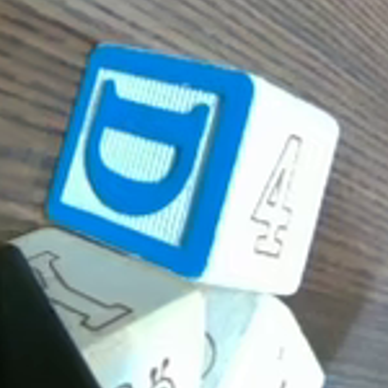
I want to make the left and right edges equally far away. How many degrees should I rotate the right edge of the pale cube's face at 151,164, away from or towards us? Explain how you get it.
Normal (right, down, forward): (-0.50, -0.12, -0.86)
Result: Turn it away from us by 33 degrees
